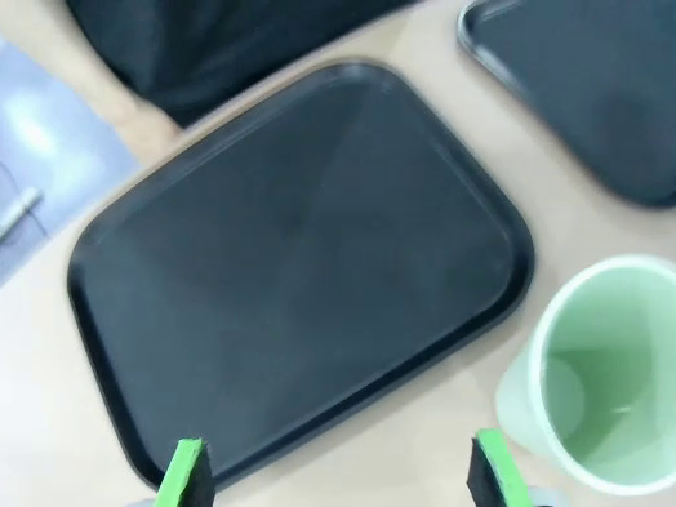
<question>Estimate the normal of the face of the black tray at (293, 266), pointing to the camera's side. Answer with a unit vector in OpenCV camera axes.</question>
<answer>x=-0.18, y=-0.35, z=-0.92</answer>
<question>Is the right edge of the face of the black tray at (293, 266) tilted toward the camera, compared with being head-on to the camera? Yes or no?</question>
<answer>Yes.</answer>
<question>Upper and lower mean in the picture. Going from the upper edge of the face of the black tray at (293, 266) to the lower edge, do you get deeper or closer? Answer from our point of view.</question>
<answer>Closer.</answer>
